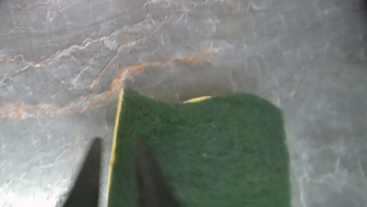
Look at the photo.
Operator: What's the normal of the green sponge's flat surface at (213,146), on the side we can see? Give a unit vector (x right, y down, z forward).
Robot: x=0.38, y=0.23, z=-0.89
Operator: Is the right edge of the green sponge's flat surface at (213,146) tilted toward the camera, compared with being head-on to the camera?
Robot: Nope
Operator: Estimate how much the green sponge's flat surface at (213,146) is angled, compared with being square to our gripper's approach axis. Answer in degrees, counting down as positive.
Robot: -30
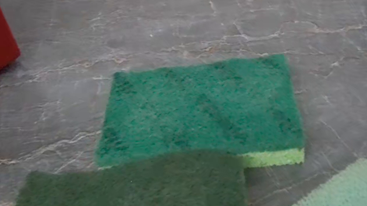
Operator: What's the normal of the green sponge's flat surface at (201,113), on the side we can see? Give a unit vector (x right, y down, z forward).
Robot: x=-0.14, y=-0.69, z=-0.71
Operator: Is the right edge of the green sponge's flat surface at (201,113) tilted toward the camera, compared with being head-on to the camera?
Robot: Yep
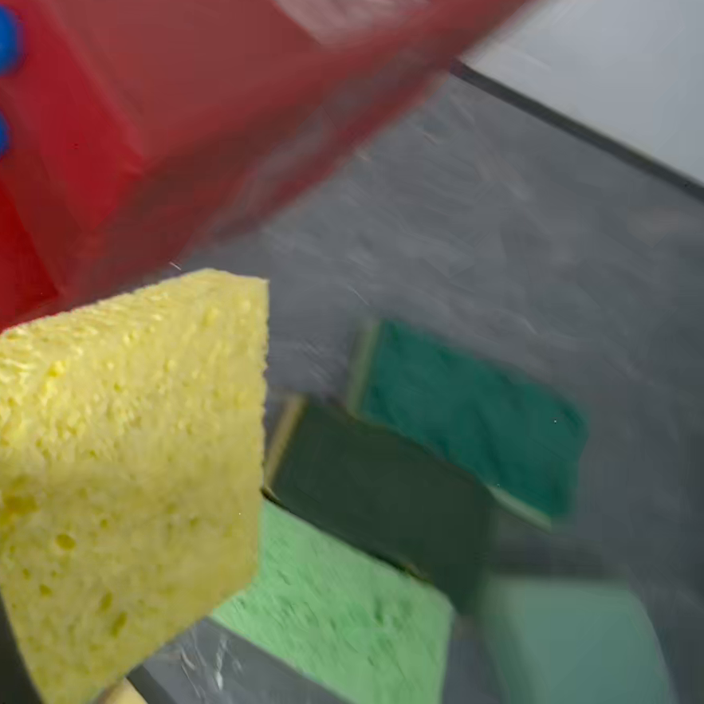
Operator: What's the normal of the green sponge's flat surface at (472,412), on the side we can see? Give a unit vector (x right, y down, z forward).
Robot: x=0.53, y=-0.23, z=-0.81
